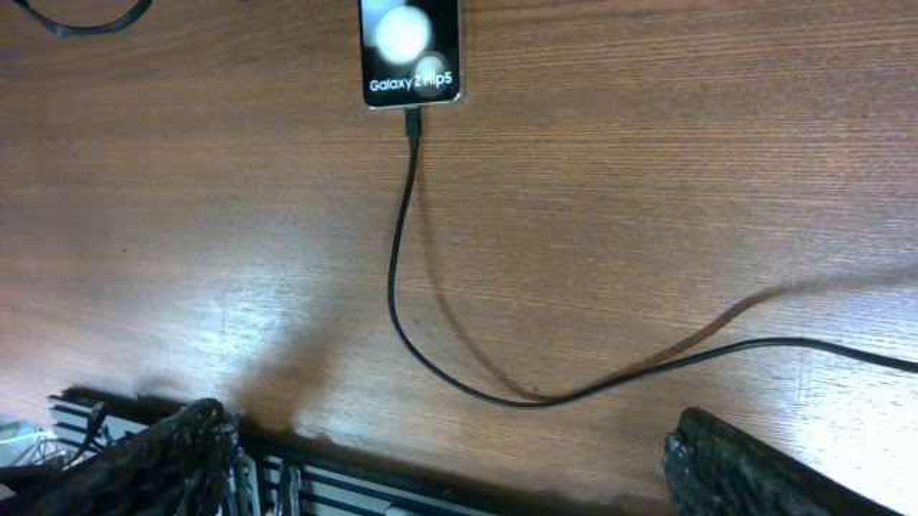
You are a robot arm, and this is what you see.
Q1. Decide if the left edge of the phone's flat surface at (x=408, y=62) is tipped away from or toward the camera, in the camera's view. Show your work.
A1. Normal (right, down, forward): (-0.33, 0.17, -0.93)
Result: Away.

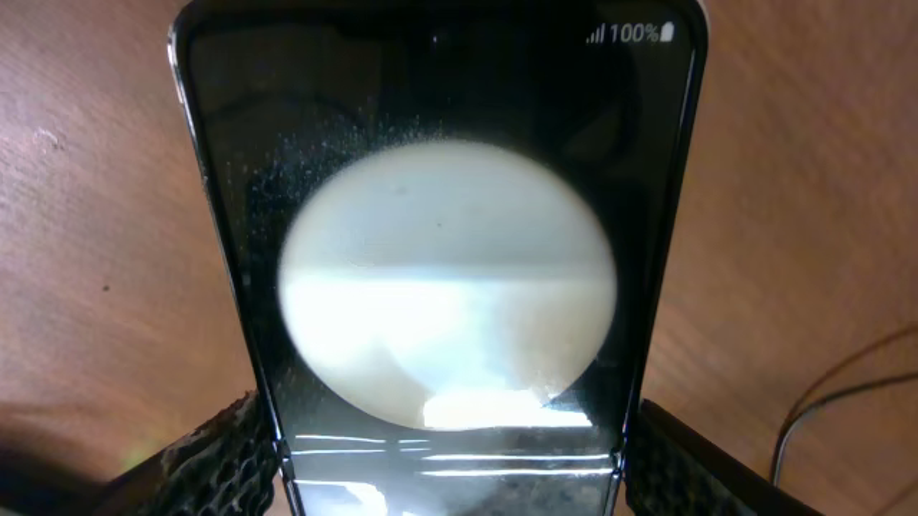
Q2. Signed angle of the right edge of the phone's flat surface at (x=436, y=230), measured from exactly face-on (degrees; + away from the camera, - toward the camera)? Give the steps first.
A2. Normal (right, down, forward): (-0.02, 0.39, -0.92)
Result: -4

